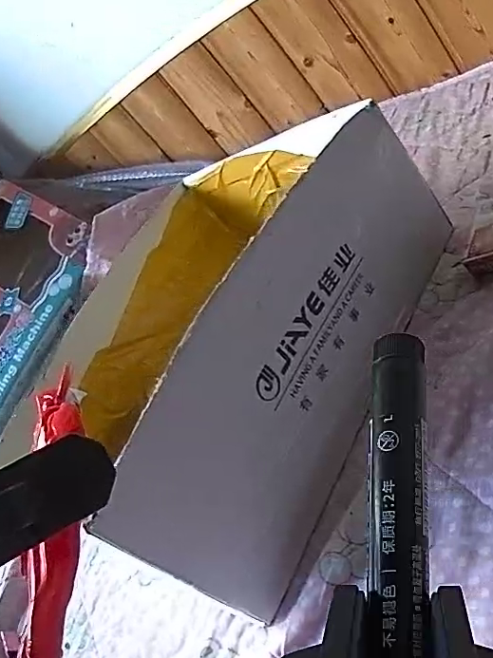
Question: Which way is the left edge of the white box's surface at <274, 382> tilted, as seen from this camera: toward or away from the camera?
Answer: toward the camera

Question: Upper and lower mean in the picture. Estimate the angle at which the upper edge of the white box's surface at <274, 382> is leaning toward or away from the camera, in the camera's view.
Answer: 0°

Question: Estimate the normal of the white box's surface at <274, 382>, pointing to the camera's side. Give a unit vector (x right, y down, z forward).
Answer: [0.61, -0.07, -0.79]

